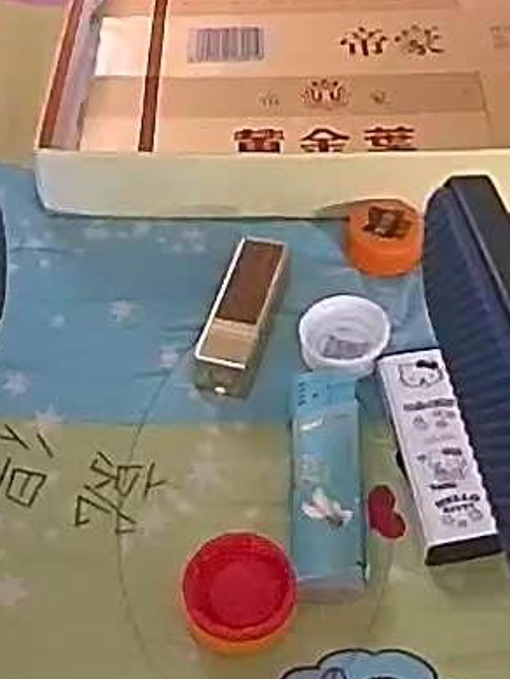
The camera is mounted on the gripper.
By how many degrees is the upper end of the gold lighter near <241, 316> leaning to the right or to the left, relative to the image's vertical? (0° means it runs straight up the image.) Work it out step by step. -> Ends: upper <266, 239>; lower <216, 393>
Result: Right by 18 deg.
